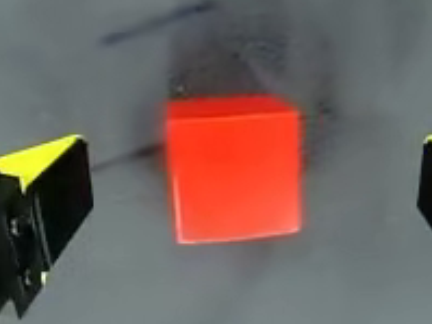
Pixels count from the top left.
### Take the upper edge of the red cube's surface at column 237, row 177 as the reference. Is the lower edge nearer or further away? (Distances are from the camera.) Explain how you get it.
Normal (right, down, forward): (0.10, 0.28, -0.95)
Result: Further away.

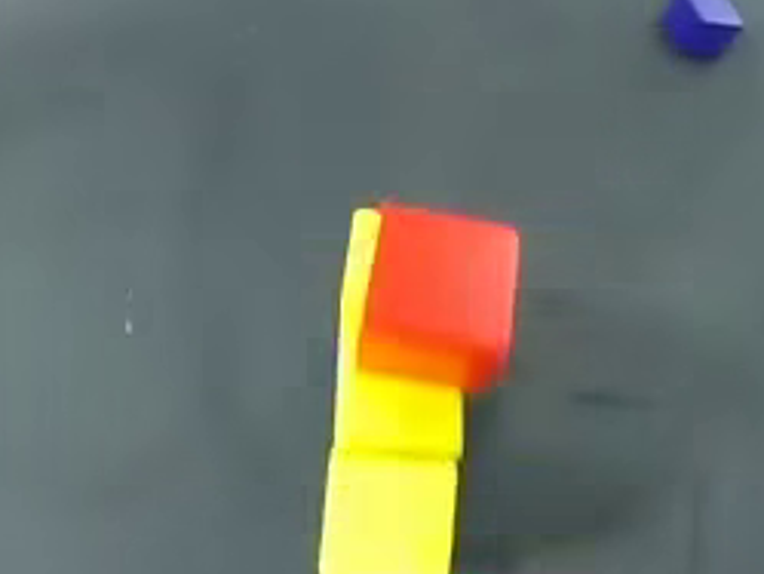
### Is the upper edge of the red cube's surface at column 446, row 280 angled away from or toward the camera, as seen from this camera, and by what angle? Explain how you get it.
Normal (right, down, forward): (0.05, -0.40, -0.92)
Result: Away from the camera by 24 degrees.

